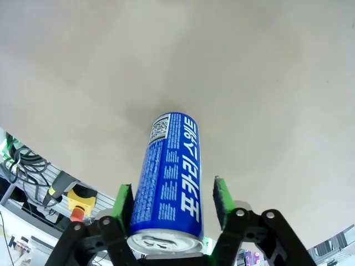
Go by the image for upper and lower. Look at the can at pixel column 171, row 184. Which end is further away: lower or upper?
upper
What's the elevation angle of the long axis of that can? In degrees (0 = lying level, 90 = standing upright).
89°
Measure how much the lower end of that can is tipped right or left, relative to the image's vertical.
left by 4°
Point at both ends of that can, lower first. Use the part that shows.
column 166, row 256 and column 176, row 112
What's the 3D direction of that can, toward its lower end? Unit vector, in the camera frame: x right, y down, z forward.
x=-0.03, y=0.60, z=-0.80
